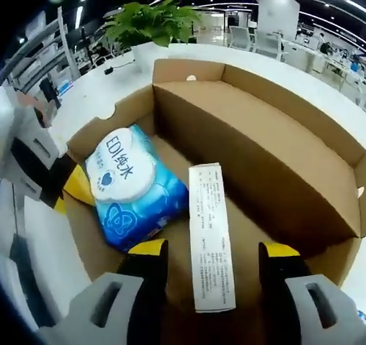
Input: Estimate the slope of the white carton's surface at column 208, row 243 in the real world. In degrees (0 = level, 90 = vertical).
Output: 2 degrees.
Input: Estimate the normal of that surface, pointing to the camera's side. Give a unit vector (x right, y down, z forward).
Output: [-0.18, -0.54, -0.82]
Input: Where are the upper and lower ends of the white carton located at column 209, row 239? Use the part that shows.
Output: column 203, row 163 and column 216, row 312
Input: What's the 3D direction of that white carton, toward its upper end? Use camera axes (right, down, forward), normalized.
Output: [0.01, -0.84, 0.55]
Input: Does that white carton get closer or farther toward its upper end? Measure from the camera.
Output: Farther.
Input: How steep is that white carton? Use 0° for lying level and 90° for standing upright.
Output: 0 degrees.
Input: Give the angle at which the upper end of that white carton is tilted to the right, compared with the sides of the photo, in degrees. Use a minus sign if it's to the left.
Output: -5
